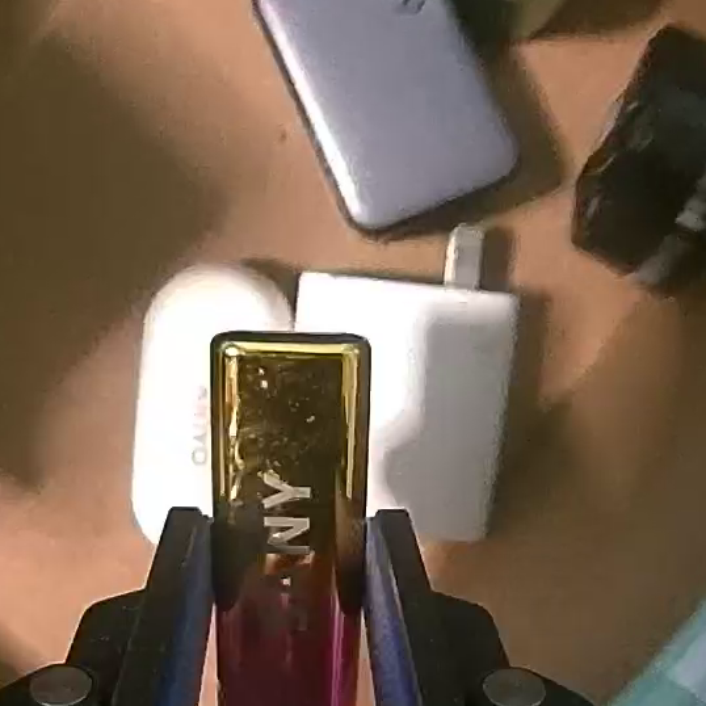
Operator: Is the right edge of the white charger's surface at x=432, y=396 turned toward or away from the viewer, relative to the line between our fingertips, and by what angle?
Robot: 7 deg toward the viewer.
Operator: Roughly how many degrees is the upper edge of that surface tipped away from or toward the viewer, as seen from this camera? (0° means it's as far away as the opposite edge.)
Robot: 7 deg toward the viewer.
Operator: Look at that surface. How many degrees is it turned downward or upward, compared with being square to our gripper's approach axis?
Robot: 12 deg upward.
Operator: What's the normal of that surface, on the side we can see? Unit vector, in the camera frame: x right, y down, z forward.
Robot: x=-0.04, y=0.07, z=-1.00
